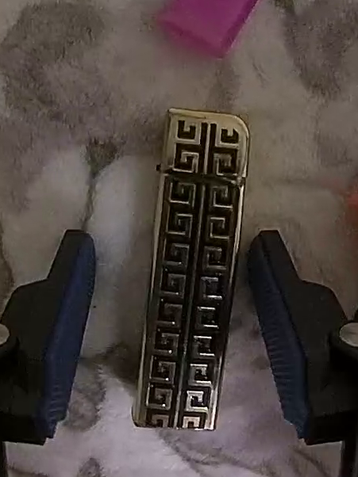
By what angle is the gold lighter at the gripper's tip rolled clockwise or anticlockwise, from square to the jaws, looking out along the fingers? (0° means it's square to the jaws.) 8° clockwise
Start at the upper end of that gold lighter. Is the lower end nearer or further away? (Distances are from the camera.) further away
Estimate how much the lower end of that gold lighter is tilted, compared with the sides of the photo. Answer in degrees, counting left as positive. 8
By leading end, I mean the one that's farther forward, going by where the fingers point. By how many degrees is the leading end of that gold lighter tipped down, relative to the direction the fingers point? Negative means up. -67
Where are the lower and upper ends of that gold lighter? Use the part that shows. (169, 431) and (215, 112)
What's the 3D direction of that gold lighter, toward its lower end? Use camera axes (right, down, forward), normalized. (-0.13, 0.99, 0.10)
